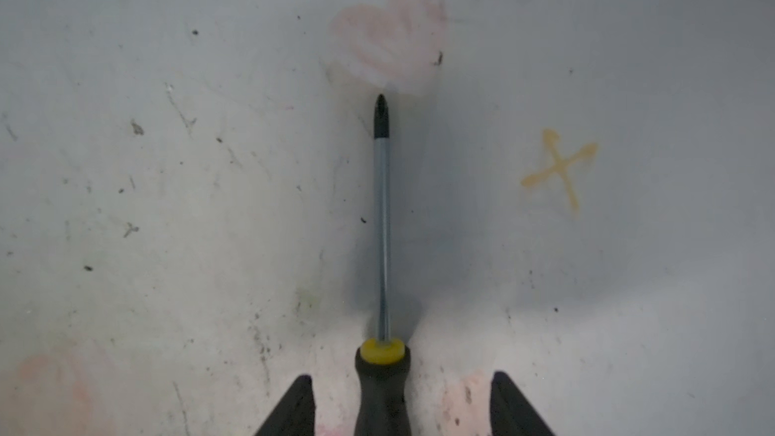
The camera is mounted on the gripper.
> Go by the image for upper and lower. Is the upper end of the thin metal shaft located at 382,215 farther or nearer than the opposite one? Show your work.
Ends: upper 380,94; lower 384,341
Axis, lower to upper (right, down, forward): (-0.02, -0.98, -0.18)
Result: nearer
